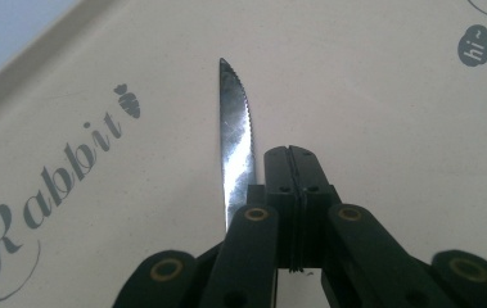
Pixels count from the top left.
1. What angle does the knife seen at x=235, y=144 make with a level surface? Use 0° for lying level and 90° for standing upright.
1 deg.
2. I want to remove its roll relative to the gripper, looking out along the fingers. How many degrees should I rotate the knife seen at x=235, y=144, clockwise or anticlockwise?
Turn it 4 deg clockwise.
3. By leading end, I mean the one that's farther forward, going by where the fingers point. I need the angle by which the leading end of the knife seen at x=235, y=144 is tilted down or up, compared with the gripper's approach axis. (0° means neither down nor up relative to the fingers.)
56 deg up.
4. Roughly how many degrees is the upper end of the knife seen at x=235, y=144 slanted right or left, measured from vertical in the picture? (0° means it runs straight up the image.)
2 deg left.
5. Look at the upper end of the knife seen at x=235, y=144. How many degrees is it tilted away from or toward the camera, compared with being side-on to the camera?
21 deg away.
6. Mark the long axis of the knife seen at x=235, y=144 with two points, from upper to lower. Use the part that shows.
x=232, y=58 and x=238, y=228
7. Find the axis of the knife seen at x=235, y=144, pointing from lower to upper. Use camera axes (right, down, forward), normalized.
(-0.04, -0.96, 0.29)
